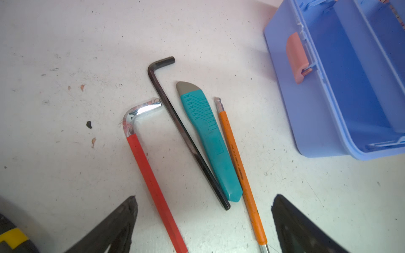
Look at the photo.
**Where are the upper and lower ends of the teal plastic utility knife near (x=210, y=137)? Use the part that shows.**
(x=184, y=78) and (x=238, y=201)

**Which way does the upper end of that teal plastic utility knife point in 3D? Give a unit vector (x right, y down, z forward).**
(-0.42, -0.90, 0.12)

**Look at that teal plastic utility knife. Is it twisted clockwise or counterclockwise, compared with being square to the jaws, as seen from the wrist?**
counterclockwise

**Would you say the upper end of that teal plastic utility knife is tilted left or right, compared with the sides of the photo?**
left

